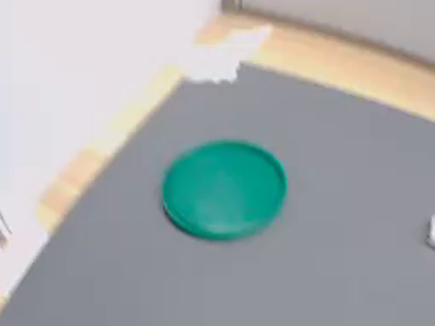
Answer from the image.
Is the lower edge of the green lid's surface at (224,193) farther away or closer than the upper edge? Closer.
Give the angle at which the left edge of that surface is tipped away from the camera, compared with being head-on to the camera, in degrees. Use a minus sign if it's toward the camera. 2
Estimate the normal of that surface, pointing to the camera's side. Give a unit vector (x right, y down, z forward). [-0.04, -0.68, -0.73]
